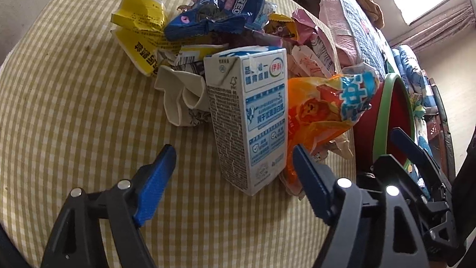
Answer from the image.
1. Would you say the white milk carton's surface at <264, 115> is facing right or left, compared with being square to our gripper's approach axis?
right
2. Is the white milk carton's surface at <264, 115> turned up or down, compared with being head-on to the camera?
down
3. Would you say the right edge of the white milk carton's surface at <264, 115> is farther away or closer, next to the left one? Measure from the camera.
farther away
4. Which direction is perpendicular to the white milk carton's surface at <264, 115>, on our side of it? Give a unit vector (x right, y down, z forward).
(0.67, 0.31, -0.68)
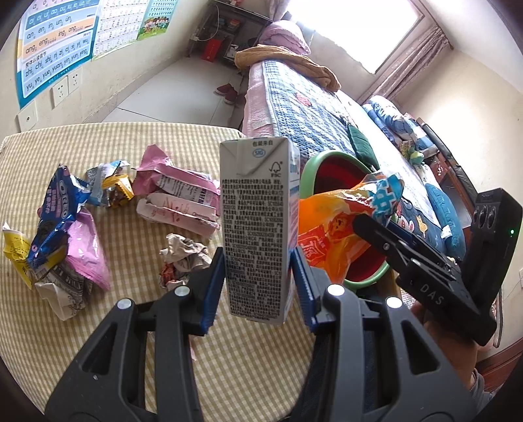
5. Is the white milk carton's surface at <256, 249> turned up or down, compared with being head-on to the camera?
down
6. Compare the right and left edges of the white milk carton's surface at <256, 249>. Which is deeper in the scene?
left
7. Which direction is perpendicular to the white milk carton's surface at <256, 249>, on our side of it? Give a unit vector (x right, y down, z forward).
(-0.26, 0.24, -0.94)
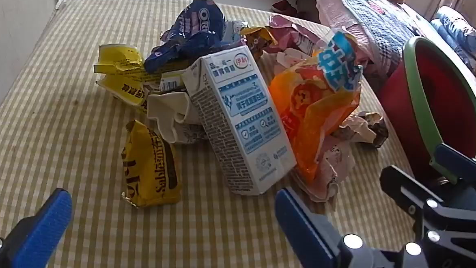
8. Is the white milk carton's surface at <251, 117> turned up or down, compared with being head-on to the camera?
up
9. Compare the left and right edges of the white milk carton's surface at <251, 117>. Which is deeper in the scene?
right
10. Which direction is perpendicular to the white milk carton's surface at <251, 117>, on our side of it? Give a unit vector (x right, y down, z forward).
(0.58, -0.15, -0.80)
